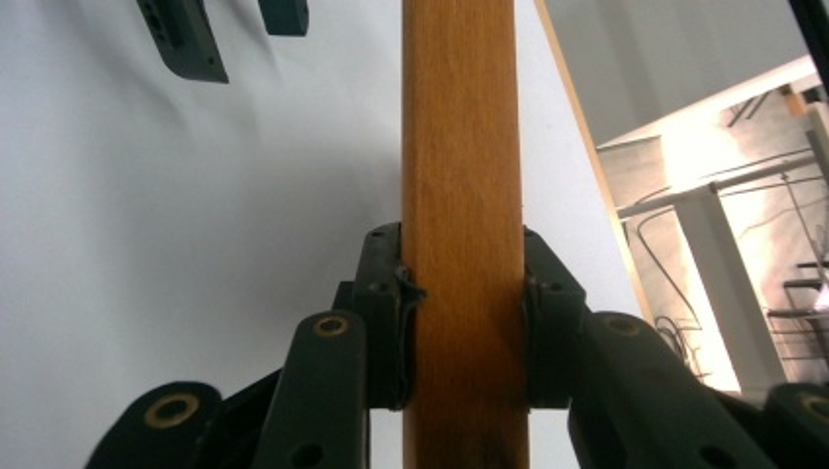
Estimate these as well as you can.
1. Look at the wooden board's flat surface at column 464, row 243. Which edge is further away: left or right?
right
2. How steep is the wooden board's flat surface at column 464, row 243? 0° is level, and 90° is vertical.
34 deg
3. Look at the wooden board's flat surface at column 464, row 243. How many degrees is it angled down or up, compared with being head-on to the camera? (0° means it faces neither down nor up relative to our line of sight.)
6 deg up
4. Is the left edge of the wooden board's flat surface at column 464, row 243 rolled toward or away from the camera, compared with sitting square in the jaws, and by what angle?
4 deg toward
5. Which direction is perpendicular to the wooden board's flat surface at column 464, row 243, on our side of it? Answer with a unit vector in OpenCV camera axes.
x=0.08, y=-0.12, z=-0.99
